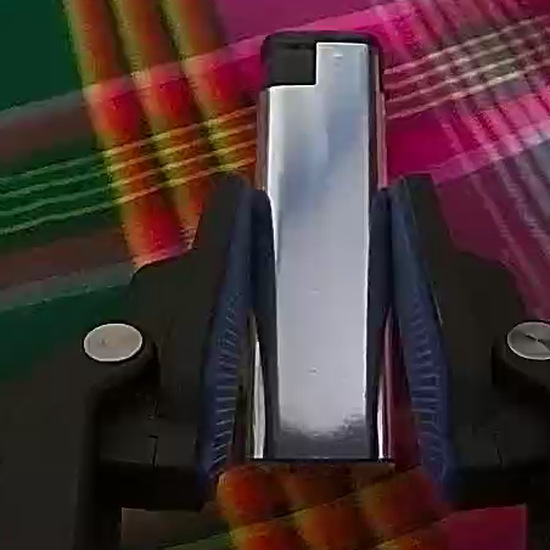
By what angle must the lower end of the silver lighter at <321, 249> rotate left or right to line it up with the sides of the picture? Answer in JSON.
{"turn": "left", "degrees": 1}
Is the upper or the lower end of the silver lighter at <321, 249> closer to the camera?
Lower
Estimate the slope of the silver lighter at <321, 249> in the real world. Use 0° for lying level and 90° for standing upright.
4°
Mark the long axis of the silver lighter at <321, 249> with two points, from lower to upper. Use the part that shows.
<324, 463> and <318, 33>
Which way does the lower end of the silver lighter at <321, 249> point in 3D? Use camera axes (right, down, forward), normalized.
x=-0.01, y=0.97, z=-0.24
